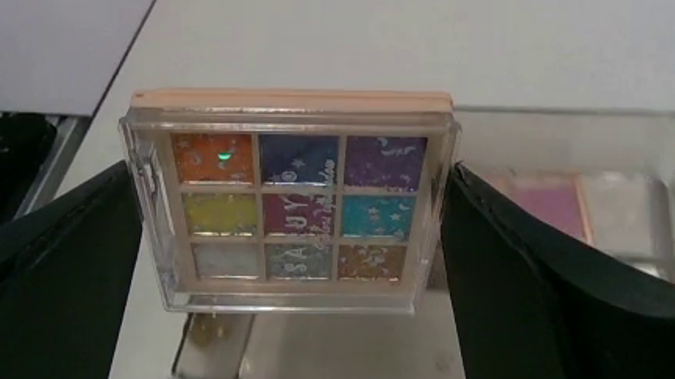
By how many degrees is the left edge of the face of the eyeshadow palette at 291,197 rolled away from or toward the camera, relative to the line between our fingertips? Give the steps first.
Normal (right, down, forward): (0.02, 0.69, -0.72)
Line between the fingertips: (1.00, 0.01, 0.03)
Result: 0 degrees

